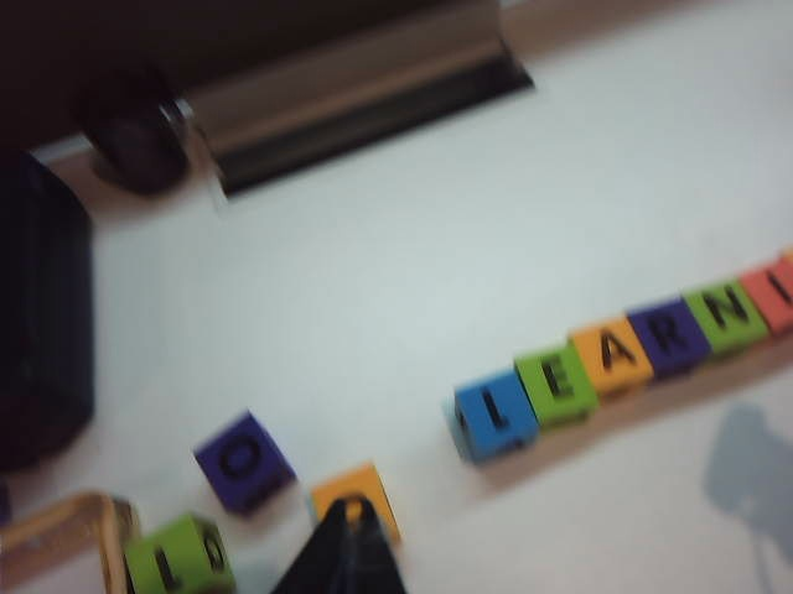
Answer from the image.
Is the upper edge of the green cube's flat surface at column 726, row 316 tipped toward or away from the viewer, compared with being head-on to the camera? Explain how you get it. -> Normal (right, down, forward): [-0.08, -0.46, -0.88]
Result: away
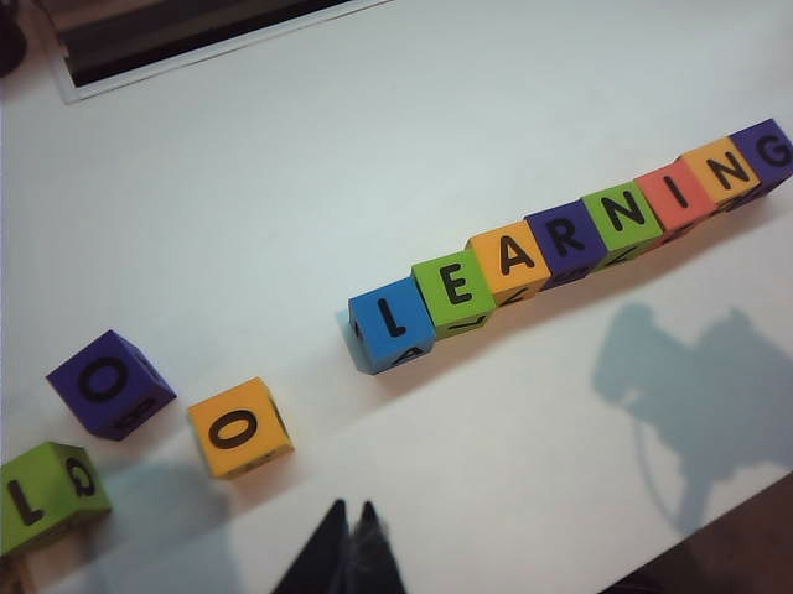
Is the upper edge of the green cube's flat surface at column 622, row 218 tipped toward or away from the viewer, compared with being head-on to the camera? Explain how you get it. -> Normal (right, down, forward): [0.05, -0.33, -0.94]
Result: away
